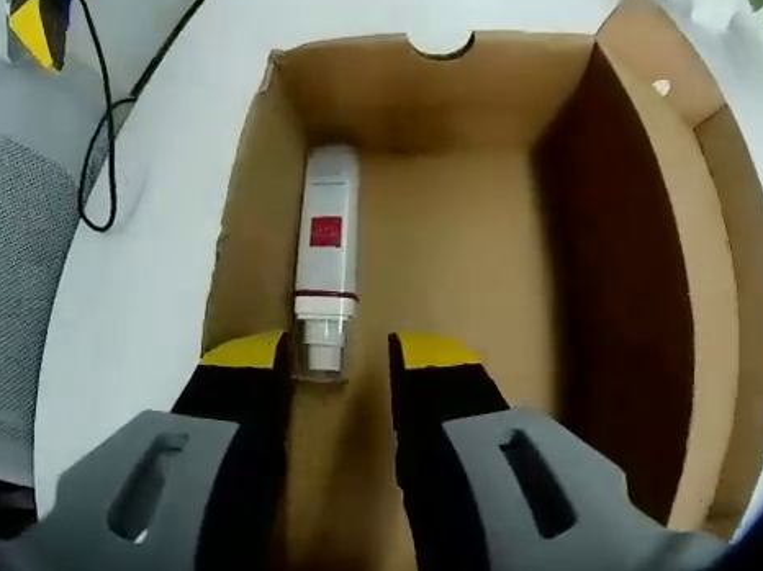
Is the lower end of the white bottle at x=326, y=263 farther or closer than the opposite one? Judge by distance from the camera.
closer
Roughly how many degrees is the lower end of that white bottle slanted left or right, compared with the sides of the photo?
5 deg left
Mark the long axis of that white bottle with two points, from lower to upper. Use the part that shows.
x=316, y=379 and x=336, y=145
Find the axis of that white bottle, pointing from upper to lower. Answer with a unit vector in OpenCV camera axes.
(-0.04, 0.99, -0.13)
